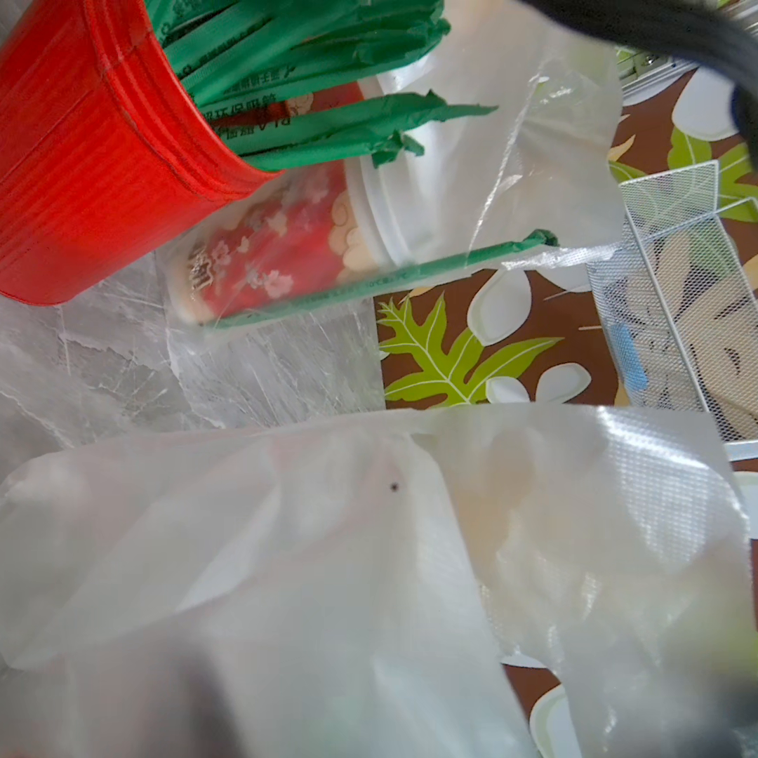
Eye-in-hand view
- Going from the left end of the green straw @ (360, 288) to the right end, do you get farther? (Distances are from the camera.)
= no
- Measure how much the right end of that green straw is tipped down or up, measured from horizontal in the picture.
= 15° up
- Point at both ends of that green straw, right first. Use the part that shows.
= (557, 237) and (207, 328)
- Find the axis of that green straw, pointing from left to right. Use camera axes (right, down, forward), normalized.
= [0.94, -0.11, -0.32]
